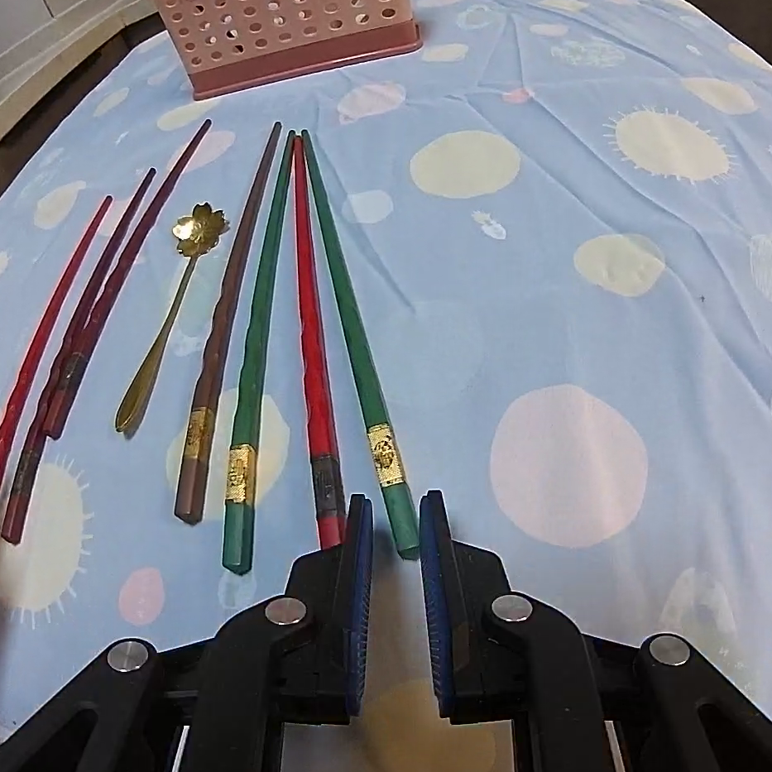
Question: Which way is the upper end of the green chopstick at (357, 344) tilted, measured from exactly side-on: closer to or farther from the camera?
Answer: Farther

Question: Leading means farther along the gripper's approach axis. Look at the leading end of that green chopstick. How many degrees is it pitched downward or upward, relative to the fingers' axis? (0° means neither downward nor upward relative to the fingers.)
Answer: Up by 39 degrees

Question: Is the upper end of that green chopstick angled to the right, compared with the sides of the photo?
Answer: No

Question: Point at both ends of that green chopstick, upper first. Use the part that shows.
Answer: (304, 131) and (413, 558)

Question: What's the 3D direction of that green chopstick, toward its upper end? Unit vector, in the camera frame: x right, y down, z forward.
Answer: x=-0.22, y=-0.79, z=0.57

